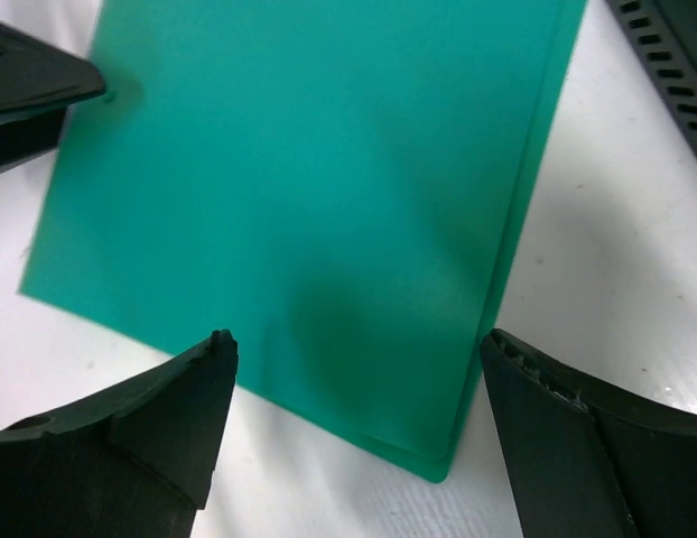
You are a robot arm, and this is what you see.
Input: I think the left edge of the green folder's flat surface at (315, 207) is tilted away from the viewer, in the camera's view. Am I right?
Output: Yes
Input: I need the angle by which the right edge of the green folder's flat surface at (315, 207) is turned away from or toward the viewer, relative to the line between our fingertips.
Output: Toward the viewer by 21 degrees
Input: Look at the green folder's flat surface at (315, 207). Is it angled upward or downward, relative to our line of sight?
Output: Upward
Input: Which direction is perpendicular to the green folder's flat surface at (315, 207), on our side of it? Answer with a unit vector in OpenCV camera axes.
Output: x=-0.40, y=-0.10, z=-0.91
